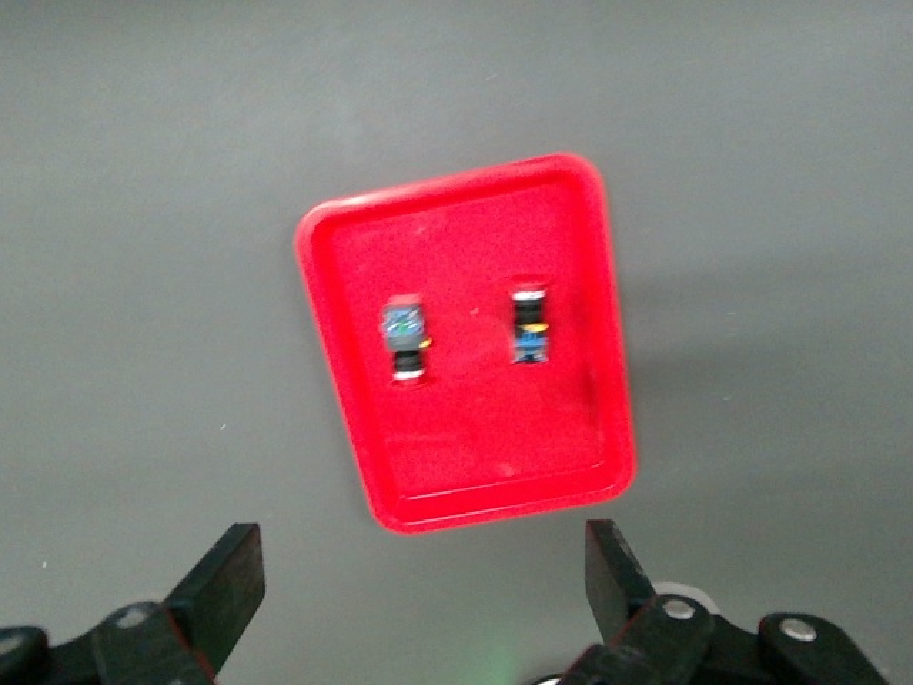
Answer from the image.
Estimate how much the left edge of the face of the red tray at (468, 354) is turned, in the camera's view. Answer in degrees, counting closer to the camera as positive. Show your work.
Normal (right, down, forward): [-0.02, 0.28, -0.96]
Result: 0
